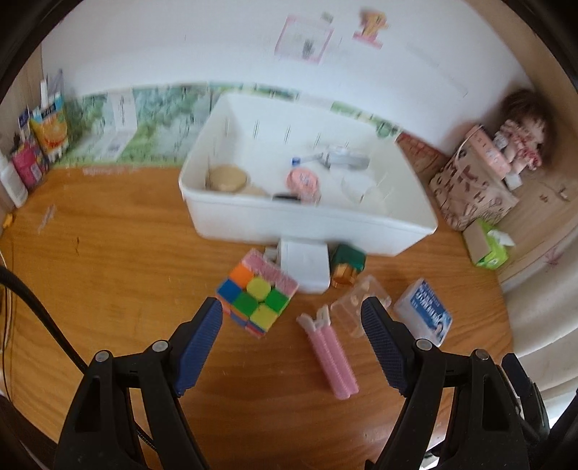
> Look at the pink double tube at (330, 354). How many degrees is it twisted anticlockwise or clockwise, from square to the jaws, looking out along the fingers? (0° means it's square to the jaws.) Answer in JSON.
{"direction": "anticlockwise", "degrees": 26}
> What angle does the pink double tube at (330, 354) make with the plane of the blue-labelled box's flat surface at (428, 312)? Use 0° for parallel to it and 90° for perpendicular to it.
2 degrees
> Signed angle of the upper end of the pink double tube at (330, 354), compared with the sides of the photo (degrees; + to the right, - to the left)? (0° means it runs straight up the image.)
-22
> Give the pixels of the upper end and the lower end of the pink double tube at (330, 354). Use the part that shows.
(312, 309) and (348, 398)
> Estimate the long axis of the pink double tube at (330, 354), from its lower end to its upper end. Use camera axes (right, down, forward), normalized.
(-0.35, -0.84, 0.42)
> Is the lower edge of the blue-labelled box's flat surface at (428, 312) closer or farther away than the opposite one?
closer
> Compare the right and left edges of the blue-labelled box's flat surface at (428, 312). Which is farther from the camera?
right
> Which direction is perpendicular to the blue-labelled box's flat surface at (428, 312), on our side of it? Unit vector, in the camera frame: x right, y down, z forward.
(0.25, -0.54, -0.80)
